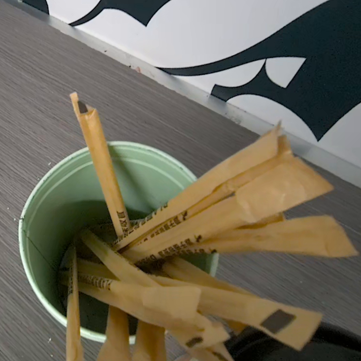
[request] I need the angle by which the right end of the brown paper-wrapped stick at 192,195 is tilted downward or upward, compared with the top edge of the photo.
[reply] 35 degrees up
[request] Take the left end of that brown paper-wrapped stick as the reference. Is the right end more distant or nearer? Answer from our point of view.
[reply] nearer
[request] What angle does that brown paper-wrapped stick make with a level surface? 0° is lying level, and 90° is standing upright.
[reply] 59 degrees
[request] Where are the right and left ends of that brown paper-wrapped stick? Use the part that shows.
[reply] 283,132 and 116,247
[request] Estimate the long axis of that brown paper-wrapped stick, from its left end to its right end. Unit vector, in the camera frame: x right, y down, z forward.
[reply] [0.63, -0.49, -0.60]
